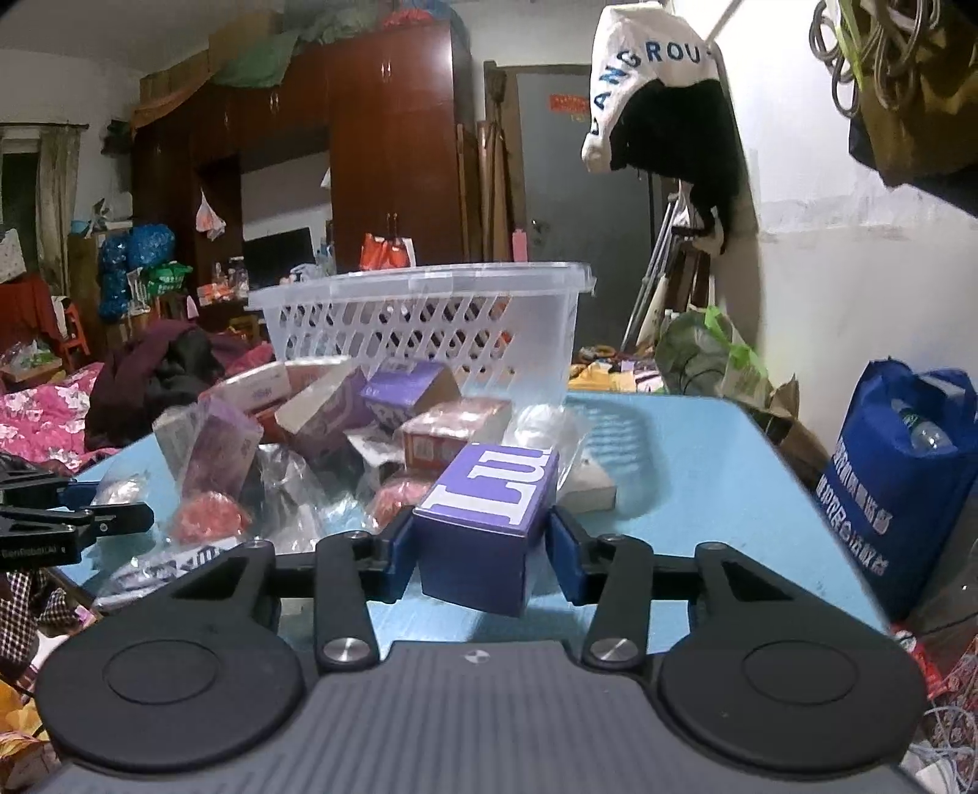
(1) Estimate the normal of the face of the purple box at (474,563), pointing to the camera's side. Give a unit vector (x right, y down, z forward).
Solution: (-0.31, 0.26, -0.91)
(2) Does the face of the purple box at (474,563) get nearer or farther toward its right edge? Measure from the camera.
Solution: Nearer.
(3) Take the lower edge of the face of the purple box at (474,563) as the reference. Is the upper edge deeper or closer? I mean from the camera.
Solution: Closer.
